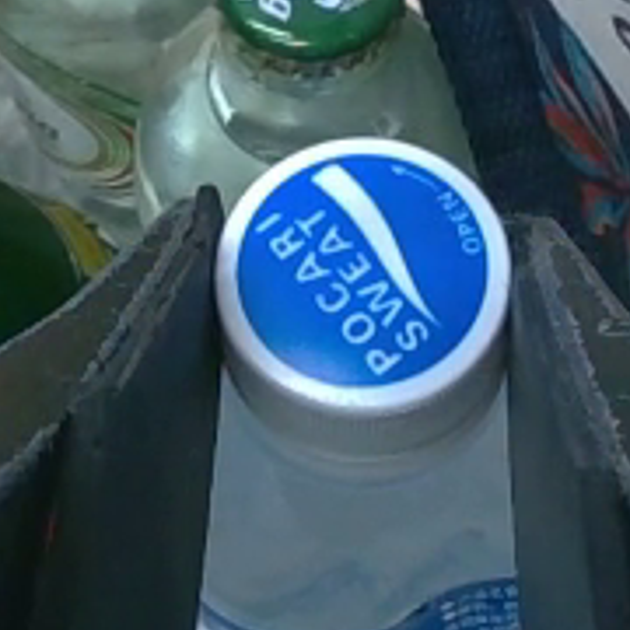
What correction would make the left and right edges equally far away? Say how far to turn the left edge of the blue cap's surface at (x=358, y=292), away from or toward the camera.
Turn it toward the camera by 2°.
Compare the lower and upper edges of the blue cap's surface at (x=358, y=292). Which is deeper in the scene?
The upper edge.
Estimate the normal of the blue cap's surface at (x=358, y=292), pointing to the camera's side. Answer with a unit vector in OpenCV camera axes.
(-0.06, -0.37, -0.93)
